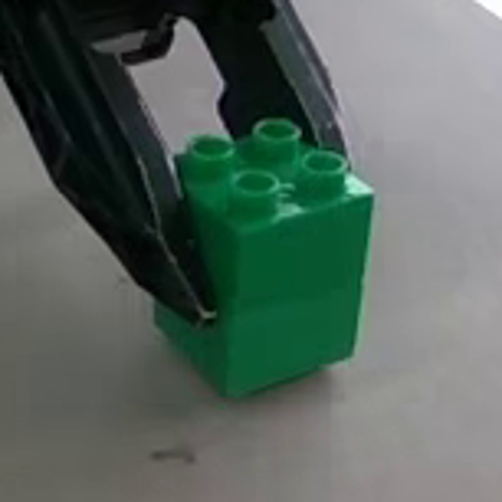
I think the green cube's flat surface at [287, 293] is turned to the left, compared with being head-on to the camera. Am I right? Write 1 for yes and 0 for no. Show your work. Normal (right, down, forward): (0.46, 0.46, -0.76)
Result: 0
